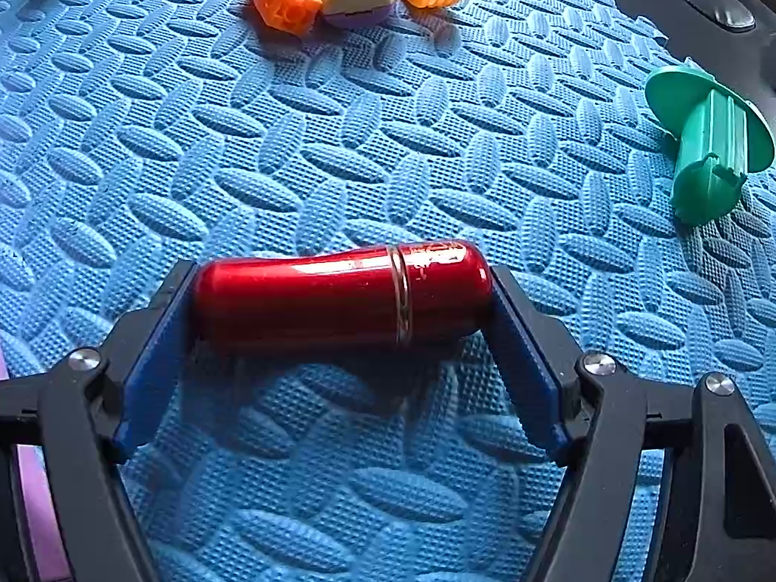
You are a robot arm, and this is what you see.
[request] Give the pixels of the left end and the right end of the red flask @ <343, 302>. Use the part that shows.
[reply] <195, 309> and <491, 284>
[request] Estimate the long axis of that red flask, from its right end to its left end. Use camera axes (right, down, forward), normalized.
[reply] (-0.98, 0.10, -0.14)
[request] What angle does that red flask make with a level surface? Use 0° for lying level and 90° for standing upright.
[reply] 2°.
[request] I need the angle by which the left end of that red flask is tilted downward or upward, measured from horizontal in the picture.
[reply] Downward by 5°.
